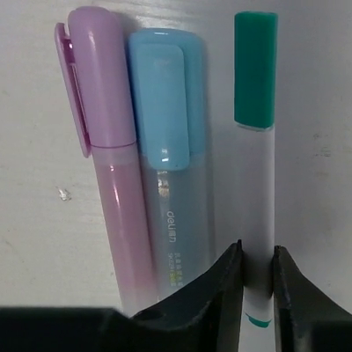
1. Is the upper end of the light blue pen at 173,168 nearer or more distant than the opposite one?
nearer
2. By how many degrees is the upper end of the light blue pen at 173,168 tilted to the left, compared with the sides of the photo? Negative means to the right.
6
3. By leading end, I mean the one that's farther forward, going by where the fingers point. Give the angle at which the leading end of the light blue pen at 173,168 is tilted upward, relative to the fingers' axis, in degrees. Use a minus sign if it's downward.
71
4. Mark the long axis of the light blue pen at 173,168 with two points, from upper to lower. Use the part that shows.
159,28 and 186,295
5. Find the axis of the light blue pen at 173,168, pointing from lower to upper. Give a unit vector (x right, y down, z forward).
(-0.08, -0.90, -0.42)
